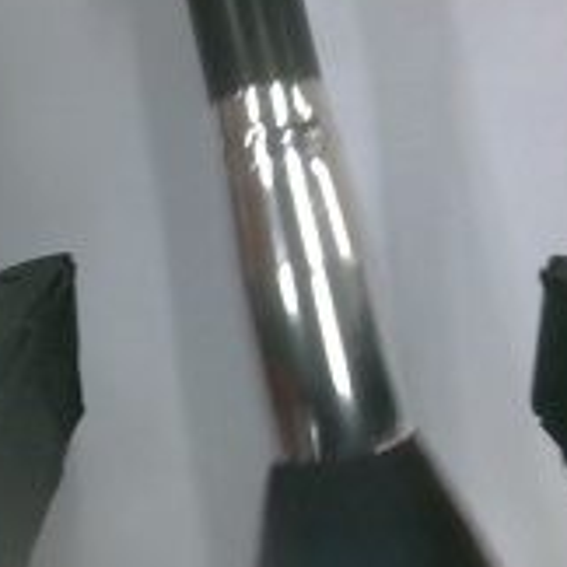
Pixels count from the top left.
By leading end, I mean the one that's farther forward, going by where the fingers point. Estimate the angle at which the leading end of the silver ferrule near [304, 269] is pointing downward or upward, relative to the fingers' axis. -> Up by 68°
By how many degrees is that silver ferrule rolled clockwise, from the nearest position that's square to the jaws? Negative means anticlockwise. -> -12
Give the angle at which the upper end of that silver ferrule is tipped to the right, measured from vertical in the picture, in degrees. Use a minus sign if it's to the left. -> -12
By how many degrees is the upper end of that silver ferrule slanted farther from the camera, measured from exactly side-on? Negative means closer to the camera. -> 2
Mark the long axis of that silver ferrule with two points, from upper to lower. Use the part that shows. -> [266, 83] and [343, 458]
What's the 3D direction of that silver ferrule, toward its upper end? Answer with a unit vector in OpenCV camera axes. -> (-0.20, -0.98, 0.02)
